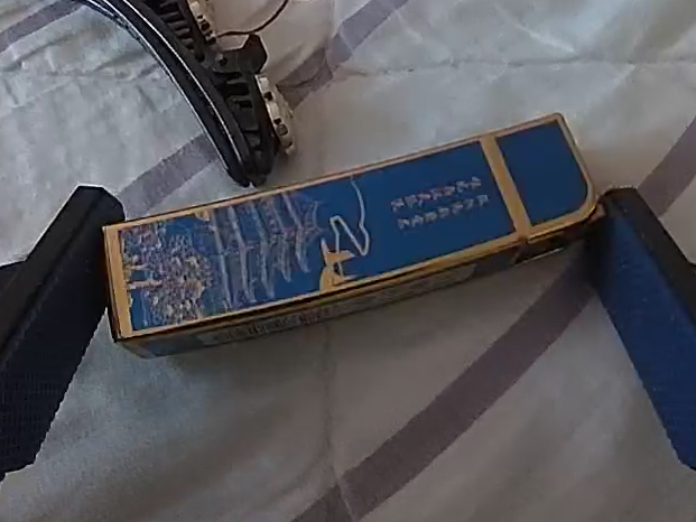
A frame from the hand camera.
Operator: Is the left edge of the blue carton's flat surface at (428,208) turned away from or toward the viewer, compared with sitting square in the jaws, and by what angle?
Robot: 1 deg toward
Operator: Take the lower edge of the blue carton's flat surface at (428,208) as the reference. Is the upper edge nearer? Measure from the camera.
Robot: no
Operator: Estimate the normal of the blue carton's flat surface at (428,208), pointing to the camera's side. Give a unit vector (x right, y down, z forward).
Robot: x=0.02, y=-0.30, z=-0.95
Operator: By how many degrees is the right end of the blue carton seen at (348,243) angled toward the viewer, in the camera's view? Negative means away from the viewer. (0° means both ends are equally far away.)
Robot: -5
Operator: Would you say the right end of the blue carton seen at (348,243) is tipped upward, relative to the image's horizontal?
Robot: yes
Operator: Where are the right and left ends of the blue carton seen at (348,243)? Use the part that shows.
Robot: (585,165) and (106,302)
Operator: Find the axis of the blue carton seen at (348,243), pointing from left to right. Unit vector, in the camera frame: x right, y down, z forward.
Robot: x=0.96, y=-0.28, z=0.08
